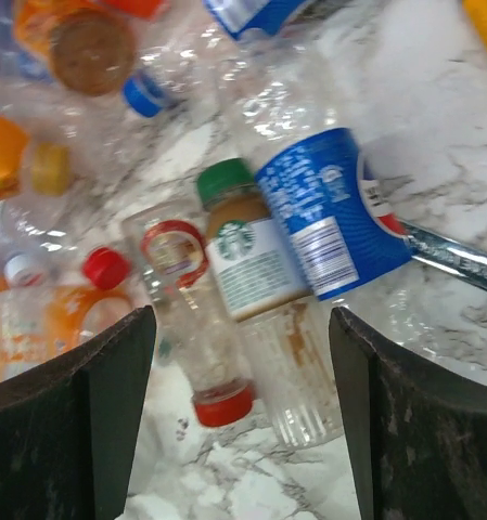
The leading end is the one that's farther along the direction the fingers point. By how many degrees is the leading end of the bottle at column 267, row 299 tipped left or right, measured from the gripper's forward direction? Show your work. Ends: upper column 217, row 163; lower column 320, row 443
Axis, lower to upper (right, down, forward): x=-0.34, y=-0.93, z=0.13
Fingers: x=0.02, y=-0.76, z=0.65
Result: 23 deg left
